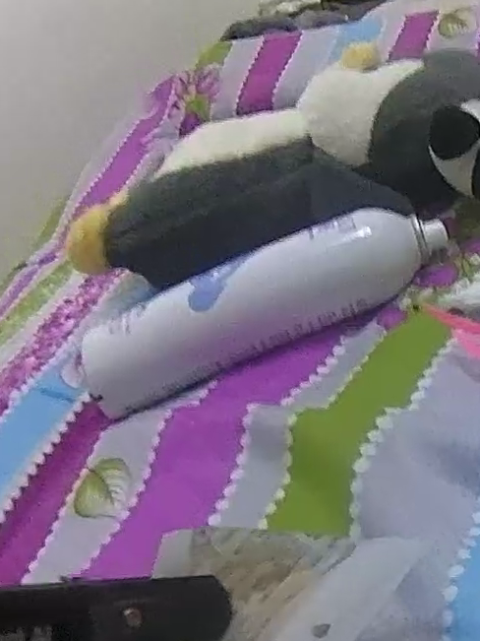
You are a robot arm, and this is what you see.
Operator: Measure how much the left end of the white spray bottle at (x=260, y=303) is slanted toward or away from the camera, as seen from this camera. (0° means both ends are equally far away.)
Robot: 6 degrees away
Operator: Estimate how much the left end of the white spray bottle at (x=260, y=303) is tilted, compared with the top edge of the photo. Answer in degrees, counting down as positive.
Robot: 24
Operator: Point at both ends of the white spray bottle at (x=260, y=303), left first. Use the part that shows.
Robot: (x=83, y=393) and (x=446, y=229)
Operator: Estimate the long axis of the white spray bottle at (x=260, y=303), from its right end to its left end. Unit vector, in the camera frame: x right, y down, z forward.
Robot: x=-0.92, y=0.37, z=0.13
